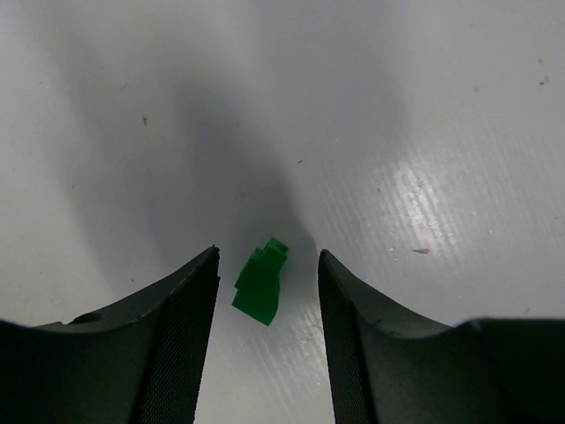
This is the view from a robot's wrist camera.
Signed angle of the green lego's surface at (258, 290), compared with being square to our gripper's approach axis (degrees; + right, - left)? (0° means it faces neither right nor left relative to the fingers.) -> 1
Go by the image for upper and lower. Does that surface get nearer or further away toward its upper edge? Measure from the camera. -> Nearer
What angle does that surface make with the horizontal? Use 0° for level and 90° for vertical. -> 4 deg
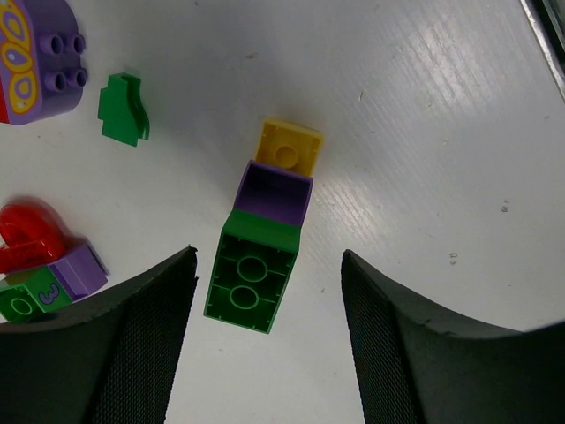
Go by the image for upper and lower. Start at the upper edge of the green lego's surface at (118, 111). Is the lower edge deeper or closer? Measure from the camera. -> Deeper
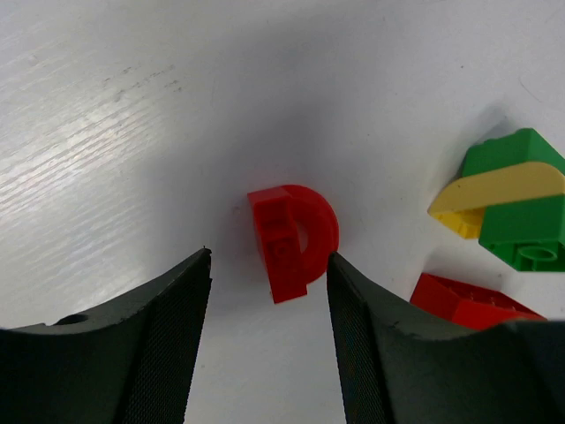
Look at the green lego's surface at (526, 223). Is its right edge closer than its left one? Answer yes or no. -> Yes
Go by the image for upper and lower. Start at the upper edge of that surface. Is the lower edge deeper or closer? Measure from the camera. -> Closer
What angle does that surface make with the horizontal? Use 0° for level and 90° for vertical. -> 88 deg
